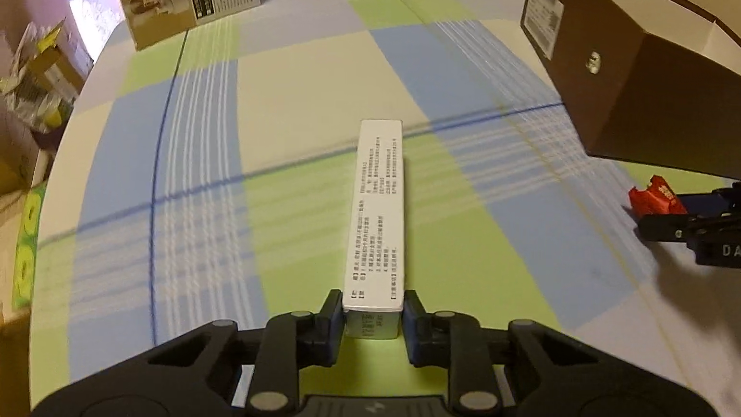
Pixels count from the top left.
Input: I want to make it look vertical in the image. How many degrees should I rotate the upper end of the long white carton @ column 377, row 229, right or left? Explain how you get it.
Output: Ends: upper column 381, row 119; lower column 373, row 339
Result: turn it left by 2°
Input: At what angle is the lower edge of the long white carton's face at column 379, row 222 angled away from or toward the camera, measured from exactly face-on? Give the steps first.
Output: Normal (right, down, forward): x=0.01, y=-0.62, z=-0.79
Result: toward the camera by 36°
